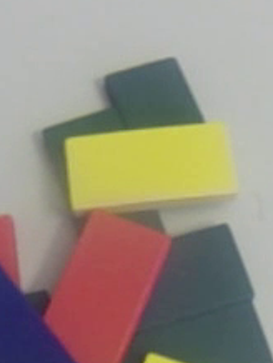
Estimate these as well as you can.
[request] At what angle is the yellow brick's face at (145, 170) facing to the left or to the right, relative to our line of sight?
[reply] left by 1 degree
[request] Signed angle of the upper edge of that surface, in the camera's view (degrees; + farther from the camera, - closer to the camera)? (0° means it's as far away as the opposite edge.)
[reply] 25
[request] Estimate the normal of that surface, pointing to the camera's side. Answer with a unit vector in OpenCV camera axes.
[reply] (-0.02, -0.41, -0.91)
